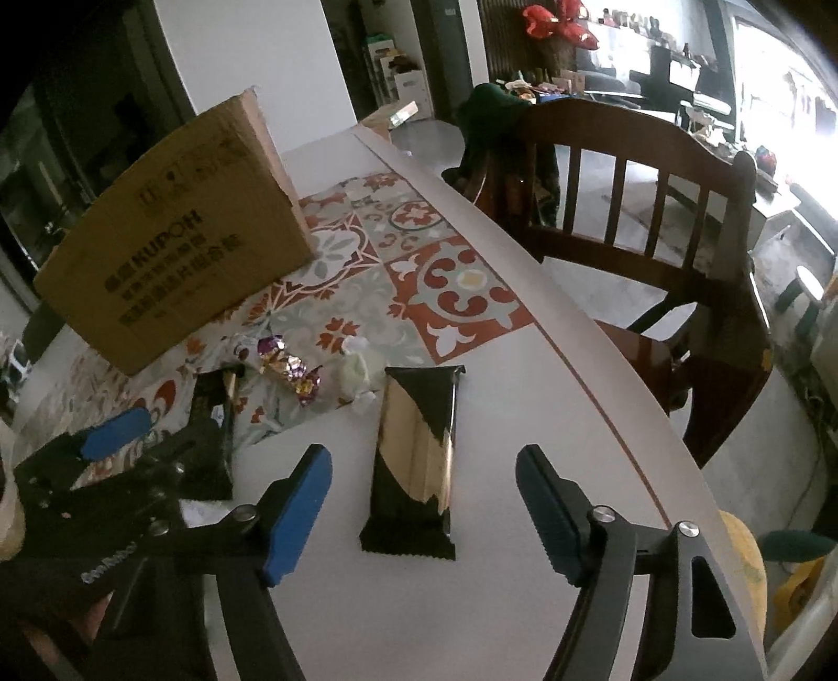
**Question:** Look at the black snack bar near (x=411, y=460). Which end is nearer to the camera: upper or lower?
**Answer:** lower

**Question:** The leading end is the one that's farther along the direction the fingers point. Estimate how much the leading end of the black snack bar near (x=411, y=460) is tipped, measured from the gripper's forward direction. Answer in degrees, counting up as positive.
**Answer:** 43

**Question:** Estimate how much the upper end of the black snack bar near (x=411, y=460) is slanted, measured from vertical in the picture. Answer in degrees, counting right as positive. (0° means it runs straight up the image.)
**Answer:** 4

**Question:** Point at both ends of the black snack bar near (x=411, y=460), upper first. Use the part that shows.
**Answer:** (x=418, y=362) and (x=405, y=557)

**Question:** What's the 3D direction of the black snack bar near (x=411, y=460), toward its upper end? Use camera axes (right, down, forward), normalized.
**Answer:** (0.06, -0.81, 0.58)

